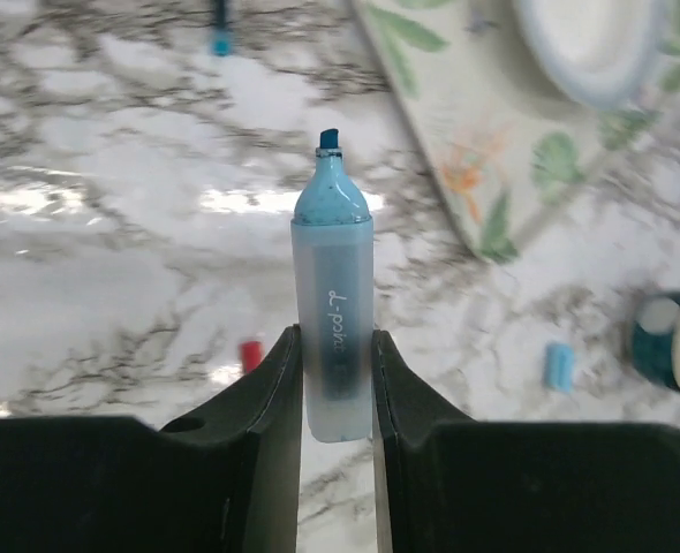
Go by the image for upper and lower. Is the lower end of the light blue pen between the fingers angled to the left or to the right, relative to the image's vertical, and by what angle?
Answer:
Right by 2 degrees
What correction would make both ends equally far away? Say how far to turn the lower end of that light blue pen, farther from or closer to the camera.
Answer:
Turn it closer to the camera by 21 degrees
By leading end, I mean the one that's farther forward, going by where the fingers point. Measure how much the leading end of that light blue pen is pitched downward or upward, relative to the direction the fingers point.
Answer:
Up by 58 degrees
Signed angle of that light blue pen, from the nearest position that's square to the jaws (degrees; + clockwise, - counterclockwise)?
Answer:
-1
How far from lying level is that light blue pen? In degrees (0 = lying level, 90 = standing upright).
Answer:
10 degrees
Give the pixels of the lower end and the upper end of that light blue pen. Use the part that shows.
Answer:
column 340, row 441 and column 329, row 129
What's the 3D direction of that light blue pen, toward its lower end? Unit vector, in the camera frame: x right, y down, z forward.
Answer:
x=0.03, y=0.95, z=0.30
